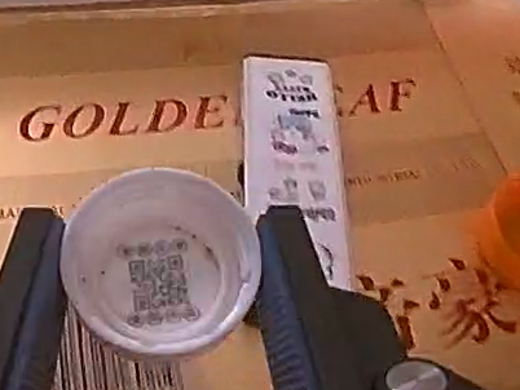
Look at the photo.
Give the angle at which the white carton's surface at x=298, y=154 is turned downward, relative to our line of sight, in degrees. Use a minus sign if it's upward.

-39

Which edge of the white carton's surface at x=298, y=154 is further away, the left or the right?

right

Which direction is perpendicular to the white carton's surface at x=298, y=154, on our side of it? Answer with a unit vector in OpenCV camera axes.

[0.15, -0.58, -0.80]

